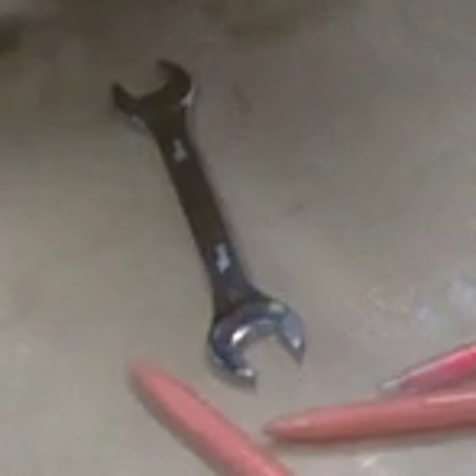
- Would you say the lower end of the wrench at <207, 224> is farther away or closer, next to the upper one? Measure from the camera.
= Closer.
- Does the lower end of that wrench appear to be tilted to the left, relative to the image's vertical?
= Nope.
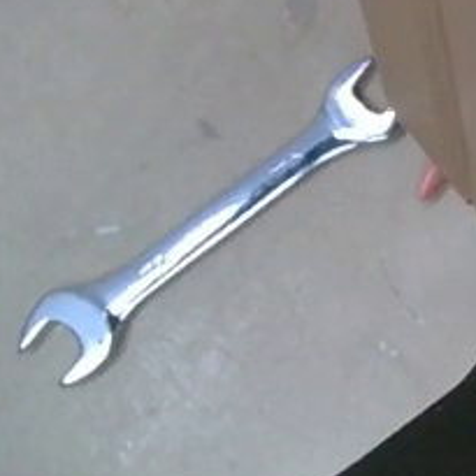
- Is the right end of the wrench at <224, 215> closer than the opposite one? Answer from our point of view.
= Yep.
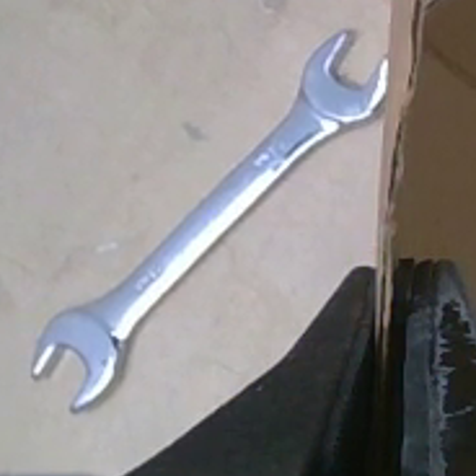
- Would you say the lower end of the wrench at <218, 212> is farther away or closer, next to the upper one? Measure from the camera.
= Farther away.
